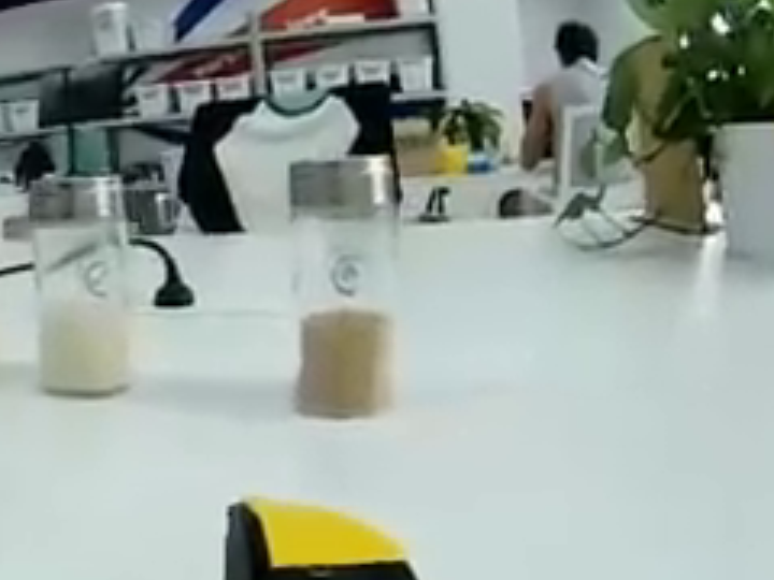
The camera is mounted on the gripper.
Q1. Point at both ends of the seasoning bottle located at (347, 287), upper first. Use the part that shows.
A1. (344, 157) and (341, 417)

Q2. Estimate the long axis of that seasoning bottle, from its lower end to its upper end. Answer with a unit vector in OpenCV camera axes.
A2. (0.01, -0.98, -0.18)

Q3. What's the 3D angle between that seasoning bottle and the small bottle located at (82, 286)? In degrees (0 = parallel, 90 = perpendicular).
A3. 1°

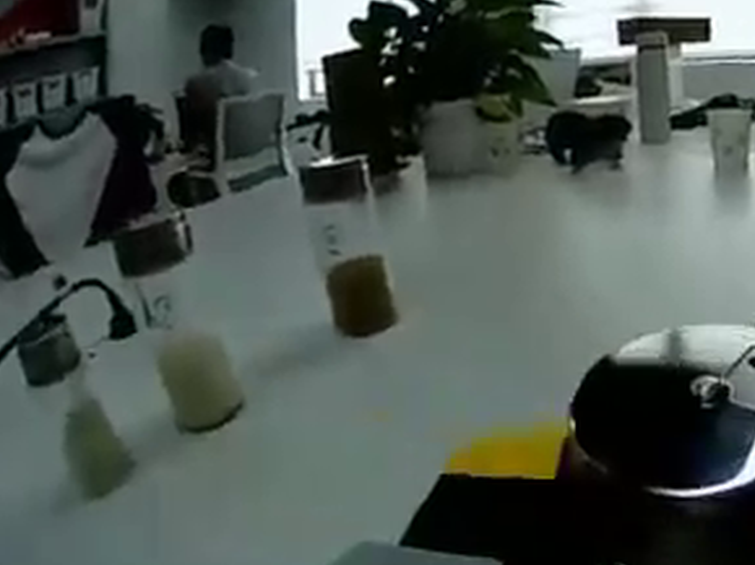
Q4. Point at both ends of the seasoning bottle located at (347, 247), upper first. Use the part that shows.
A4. (328, 159) and (373, 334)

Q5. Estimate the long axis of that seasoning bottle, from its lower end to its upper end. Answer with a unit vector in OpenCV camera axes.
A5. (-0.25, -0.91, -0.32)

